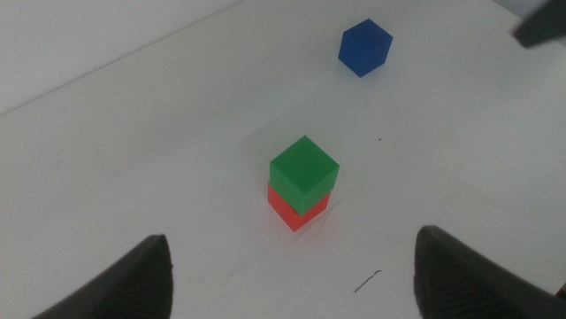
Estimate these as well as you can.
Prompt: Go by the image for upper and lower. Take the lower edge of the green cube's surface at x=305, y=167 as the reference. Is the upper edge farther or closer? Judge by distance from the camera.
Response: farther

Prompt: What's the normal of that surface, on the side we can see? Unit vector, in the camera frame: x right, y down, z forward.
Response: [-0.02, -0.41, -0.91]

